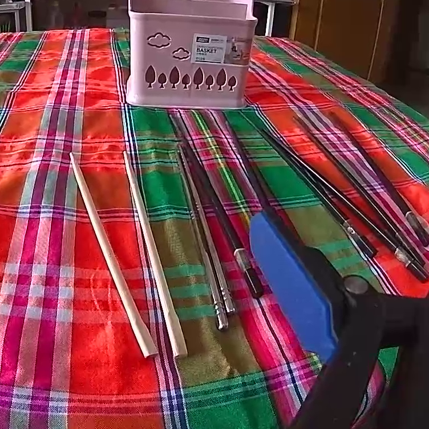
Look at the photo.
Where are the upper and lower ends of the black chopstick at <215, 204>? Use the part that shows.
<167, 112> and <260, 297>

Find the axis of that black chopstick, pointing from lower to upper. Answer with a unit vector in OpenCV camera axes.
[-0.33, -0.66, 0.68]

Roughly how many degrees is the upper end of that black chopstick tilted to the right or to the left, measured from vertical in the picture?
27 degrees left

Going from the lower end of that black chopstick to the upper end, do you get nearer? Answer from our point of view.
no

